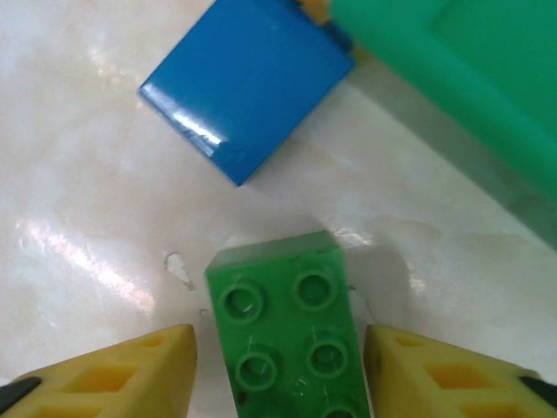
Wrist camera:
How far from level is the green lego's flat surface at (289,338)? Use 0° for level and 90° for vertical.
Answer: 1 degree
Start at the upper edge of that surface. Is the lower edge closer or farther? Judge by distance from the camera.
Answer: farther
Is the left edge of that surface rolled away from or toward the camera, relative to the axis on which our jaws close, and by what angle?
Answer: 0 degrees
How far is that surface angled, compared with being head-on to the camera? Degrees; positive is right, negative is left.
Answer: 2
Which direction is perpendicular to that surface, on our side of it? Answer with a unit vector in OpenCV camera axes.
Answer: (0.00, 0.10, -1.00)
